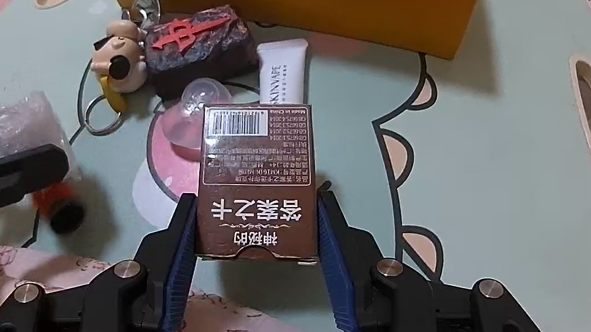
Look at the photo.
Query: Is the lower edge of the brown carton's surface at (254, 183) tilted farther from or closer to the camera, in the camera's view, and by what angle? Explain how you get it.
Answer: Normal (right, down, forward): (0.03, -0.29, -0.96)
Result: 14° closer to the camera
